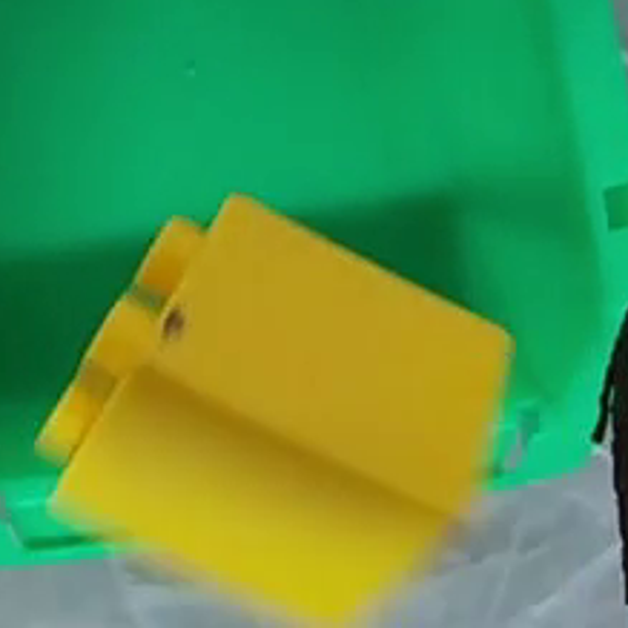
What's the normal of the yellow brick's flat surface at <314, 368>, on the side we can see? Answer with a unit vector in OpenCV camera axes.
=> (0.26, -0.26, -0.93)
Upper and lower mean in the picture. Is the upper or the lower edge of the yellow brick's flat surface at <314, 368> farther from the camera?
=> upper
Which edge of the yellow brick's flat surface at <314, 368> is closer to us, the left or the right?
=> left
